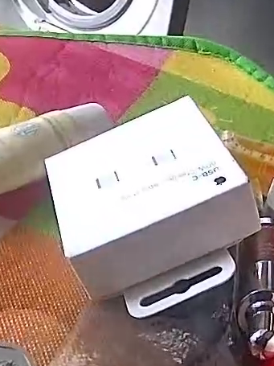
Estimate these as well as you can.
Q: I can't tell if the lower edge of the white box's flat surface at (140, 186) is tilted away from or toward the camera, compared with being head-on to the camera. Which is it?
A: toward
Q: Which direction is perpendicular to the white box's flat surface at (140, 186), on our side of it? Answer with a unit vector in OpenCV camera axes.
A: x=-0.31, y=-0.74, z=-0.60
